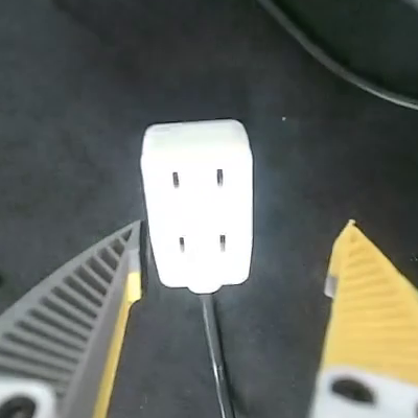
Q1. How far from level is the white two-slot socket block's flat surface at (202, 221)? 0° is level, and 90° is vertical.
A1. 3 degrees

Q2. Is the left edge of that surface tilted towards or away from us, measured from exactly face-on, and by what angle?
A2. 2 degrees towards

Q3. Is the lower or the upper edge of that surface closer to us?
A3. upper

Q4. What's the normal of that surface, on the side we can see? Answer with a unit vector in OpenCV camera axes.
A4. x=0.04, y=0.54, z=-0.84

